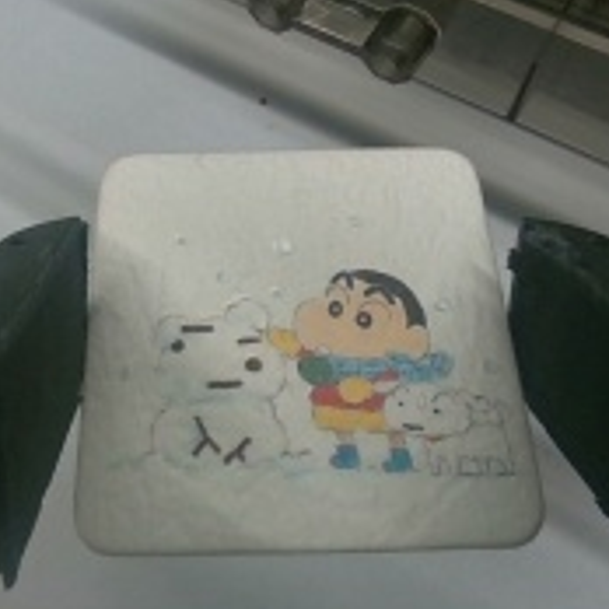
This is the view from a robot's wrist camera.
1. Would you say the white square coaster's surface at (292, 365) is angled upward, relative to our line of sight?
yes
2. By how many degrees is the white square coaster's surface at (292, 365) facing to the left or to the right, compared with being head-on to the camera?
right by 3 degrees
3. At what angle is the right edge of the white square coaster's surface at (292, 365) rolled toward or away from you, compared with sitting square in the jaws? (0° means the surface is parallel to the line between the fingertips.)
toward by 2 degrees
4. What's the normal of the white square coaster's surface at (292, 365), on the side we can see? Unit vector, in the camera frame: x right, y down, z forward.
(0.07, -0.36, -0.93)
